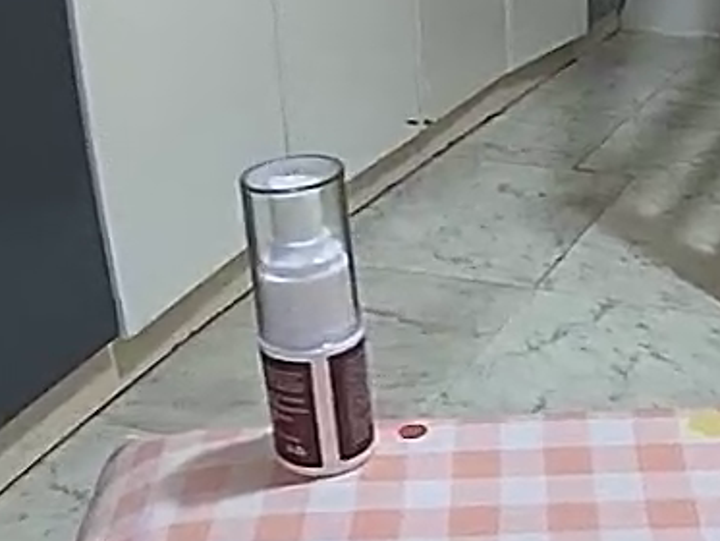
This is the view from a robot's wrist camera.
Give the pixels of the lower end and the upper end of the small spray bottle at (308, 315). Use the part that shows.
(325, 475) and (295, 155)

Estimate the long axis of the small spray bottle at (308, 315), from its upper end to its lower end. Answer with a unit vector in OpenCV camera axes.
x=0.08, y=0.96, z=0.25

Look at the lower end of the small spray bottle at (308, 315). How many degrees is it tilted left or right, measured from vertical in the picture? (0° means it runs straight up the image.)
right by 5°

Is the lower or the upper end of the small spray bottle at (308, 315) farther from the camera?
lower

